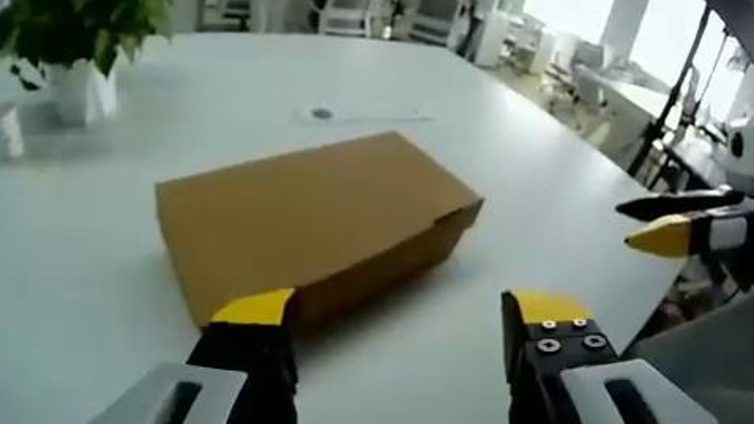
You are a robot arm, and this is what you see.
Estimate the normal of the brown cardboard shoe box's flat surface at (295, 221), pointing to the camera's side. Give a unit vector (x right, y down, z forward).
(0.18, -0.71, -0.68)
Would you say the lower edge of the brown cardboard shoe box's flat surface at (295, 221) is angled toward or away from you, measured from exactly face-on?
toward
